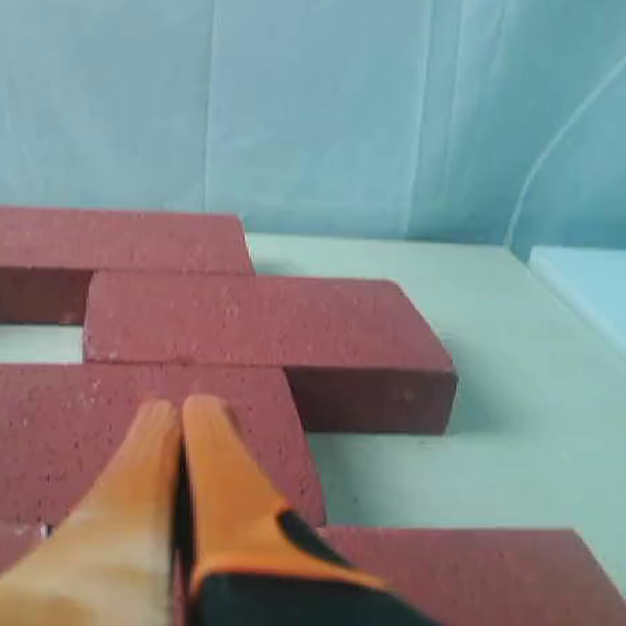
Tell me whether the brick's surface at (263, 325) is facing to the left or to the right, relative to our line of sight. Right.
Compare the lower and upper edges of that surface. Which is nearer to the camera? Lower.
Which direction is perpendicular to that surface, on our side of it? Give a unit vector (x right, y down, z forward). [0.15, -0.86, -0.50]
